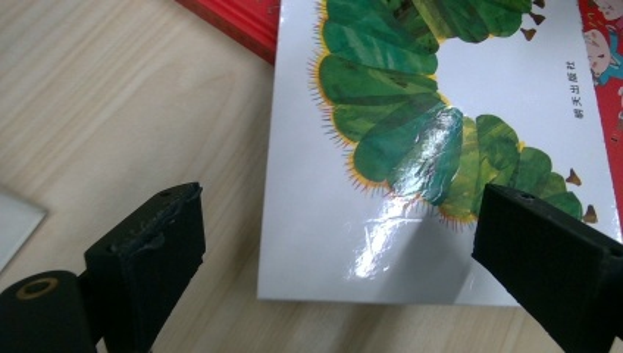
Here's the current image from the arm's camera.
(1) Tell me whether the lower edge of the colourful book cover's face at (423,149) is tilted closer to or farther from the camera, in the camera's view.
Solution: Closer
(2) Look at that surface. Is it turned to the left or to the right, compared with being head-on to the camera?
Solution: Right
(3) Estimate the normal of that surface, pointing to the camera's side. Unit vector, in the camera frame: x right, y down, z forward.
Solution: (0.14, -0.22, -0.97)
